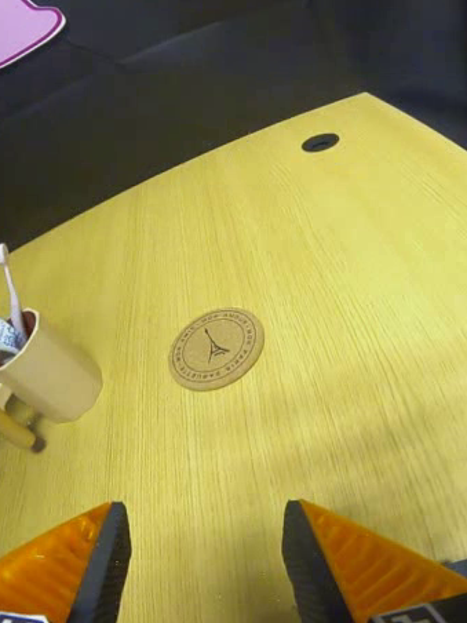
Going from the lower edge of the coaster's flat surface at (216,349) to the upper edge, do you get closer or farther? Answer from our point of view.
farther
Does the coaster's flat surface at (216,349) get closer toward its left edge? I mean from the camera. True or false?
false
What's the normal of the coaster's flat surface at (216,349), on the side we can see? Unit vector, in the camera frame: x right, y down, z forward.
(-0.42, -0.64, -0.65)
